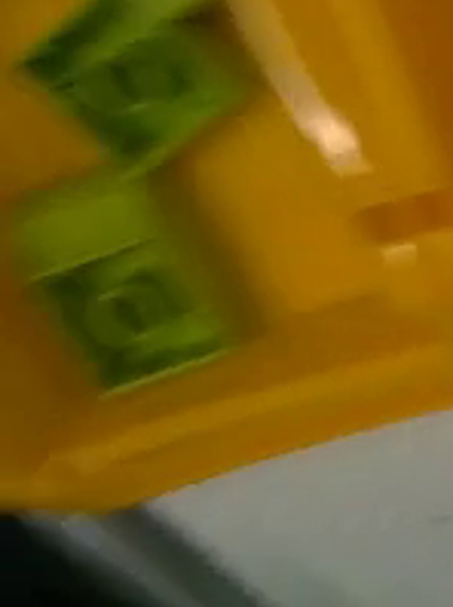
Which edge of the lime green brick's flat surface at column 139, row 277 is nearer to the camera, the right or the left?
the right edge

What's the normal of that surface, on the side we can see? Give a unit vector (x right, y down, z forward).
(-0.40, 0.30, -0.87)

